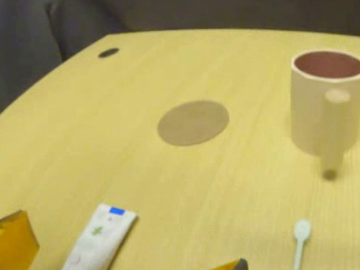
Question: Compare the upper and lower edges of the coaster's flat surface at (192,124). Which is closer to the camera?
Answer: lower

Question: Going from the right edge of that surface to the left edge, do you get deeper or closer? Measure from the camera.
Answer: deeper

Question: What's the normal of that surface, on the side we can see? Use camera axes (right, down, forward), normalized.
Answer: x=-0.26, y=-0.73, z=-0.63

